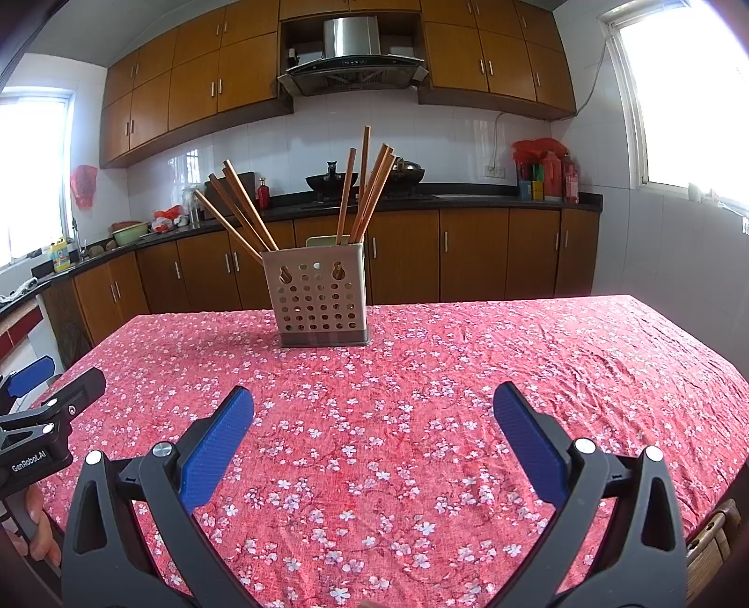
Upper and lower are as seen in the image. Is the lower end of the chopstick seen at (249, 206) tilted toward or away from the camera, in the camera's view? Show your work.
Ends: lower (277, 250); upper (223, 162)
Axis, upper to lower (right, down, forward): (0.36, 0.70, 0.62)
Result: Away
